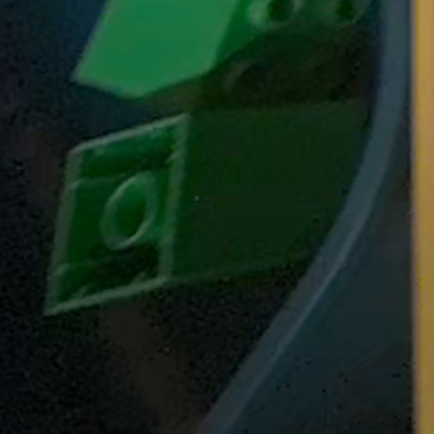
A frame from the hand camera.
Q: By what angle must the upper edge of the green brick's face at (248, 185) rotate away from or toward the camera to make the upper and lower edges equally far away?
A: turn it 7 degrees toward the camera
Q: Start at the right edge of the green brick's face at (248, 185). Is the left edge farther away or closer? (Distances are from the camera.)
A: closer
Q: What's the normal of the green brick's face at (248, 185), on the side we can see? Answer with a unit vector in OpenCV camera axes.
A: [0.55, -0.09, -0.83]
